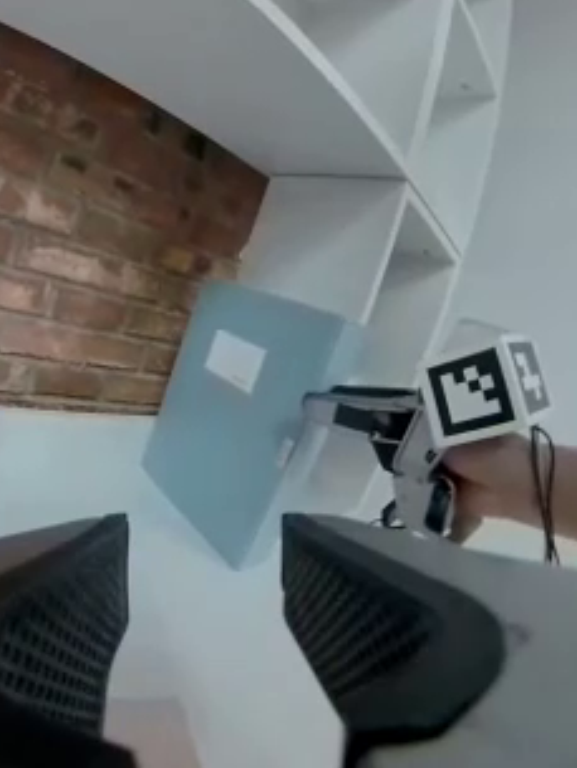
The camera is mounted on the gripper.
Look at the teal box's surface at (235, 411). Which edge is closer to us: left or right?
Right

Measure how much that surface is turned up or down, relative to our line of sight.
Up by 1°

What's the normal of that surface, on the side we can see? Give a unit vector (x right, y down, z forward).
(-0.57, -0.06, -0.82)

